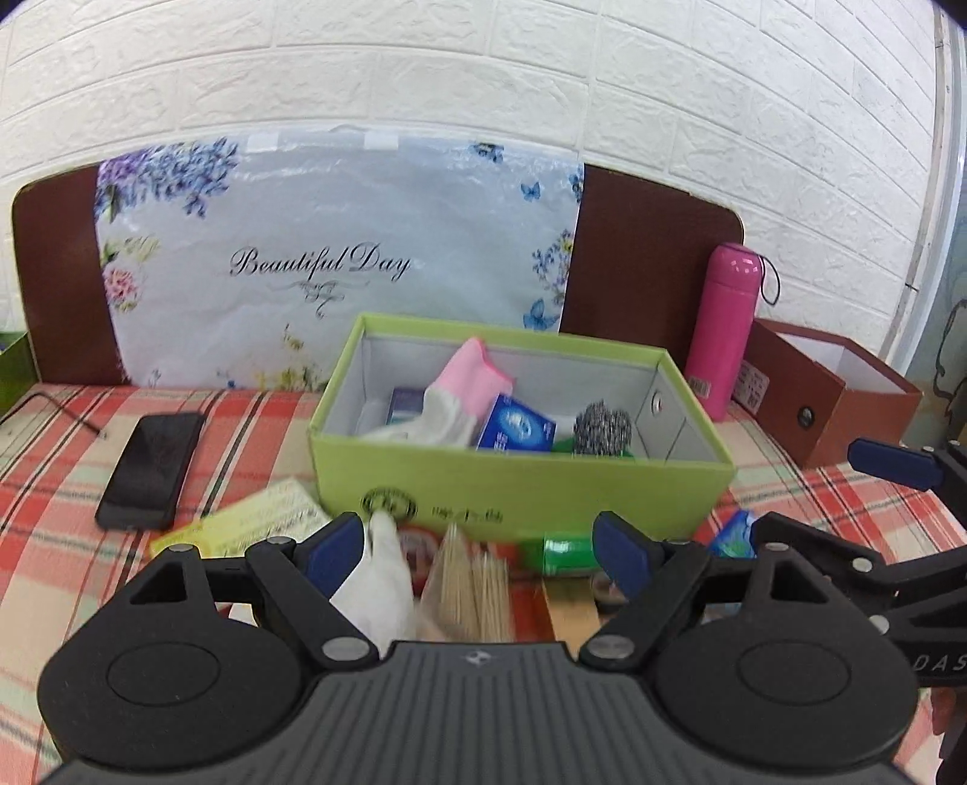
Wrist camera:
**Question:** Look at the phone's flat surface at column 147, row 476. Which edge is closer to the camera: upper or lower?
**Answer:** lower

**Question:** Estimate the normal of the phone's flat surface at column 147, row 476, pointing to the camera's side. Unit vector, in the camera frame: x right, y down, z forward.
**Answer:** x=0.13, y=-0.84, z=-0.53

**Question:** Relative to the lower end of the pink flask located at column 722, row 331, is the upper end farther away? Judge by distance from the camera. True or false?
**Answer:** false

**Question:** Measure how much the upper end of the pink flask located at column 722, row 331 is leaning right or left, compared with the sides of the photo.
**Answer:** right by 14 deg

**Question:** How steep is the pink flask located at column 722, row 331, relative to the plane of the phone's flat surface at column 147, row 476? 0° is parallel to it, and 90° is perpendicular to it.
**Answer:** 83 deg

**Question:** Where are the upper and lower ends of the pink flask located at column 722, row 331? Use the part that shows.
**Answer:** column 740, row 244 and column 698, row 415

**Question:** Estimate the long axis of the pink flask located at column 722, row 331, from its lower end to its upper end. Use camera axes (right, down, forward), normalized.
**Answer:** x=0.08, y=-0.90, z=-0.43

